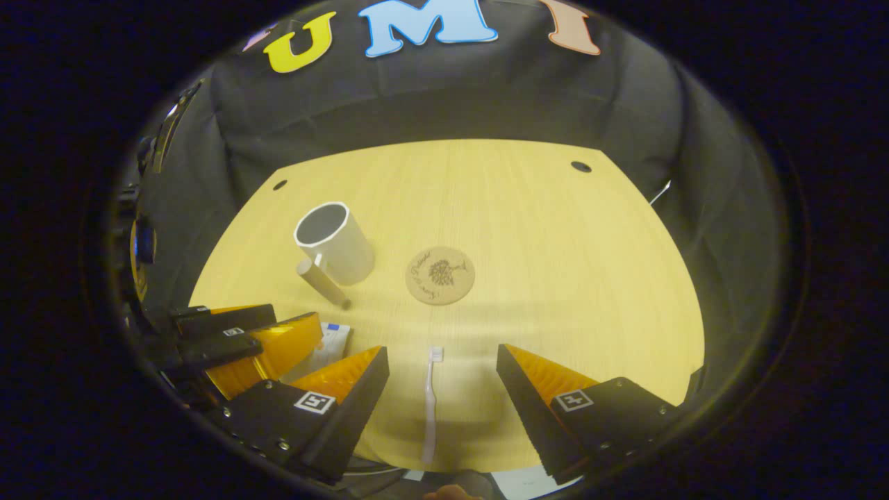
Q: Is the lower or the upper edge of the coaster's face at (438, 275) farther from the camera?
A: Upper.
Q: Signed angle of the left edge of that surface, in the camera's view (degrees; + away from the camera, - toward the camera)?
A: 4
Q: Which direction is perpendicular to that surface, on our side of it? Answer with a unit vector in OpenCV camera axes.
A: [-0.04, -0.60, -0.80]
